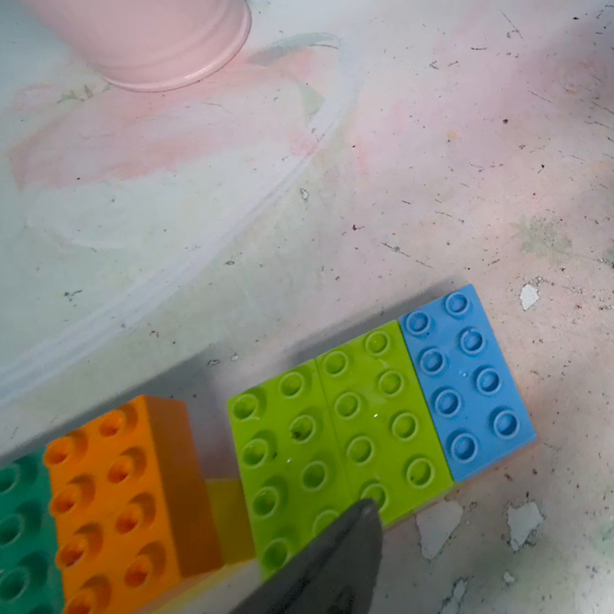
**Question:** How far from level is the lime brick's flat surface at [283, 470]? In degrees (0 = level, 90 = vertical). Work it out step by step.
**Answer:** Normal (right, down, forward): [-0.48, -0.34, -0.81]
Up: [-0.48, -0.32, -0.81]
Result: 1°

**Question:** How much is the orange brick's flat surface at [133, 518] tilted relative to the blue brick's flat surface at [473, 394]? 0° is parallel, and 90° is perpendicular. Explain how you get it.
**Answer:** Normal (right, down, forward): [-0.49, -0.31, -0.81]
Other normal: [-0.50, -0.33, -0.80]
Result: 2°

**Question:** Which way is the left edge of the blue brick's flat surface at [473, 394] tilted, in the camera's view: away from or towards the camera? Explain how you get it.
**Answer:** Normal (right, down, forward): [-0.50, -0.33, -0.80]
Result: away

